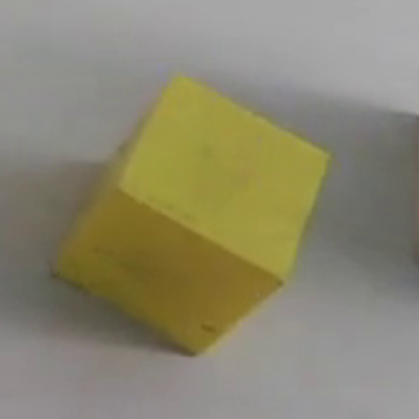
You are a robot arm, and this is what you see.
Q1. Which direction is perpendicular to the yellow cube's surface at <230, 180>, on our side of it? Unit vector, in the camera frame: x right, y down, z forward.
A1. [0.45, -0.50, -0.74]

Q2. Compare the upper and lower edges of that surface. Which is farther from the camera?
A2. Upper.

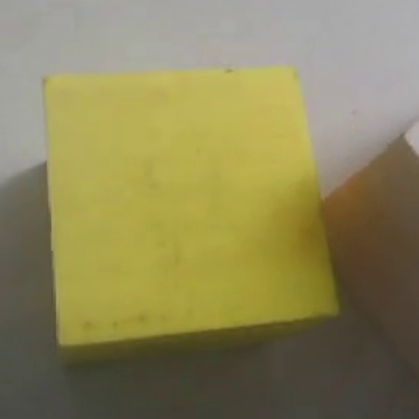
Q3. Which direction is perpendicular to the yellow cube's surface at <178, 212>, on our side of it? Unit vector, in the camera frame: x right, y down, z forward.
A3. [0.18, -0.26, -0.95]

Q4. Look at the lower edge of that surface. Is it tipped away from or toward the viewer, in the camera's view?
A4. Toward.

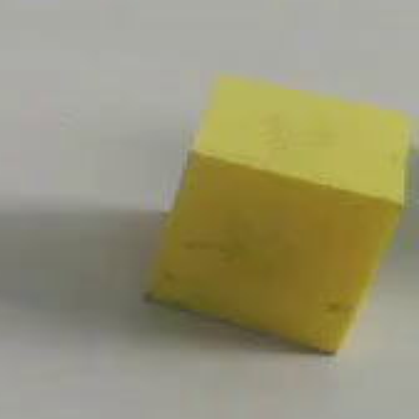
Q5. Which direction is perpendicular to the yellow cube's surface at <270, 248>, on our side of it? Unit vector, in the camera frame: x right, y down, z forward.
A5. [-0.13, 0.51, -0.85]

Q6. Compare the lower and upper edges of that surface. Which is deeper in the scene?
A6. Lower.

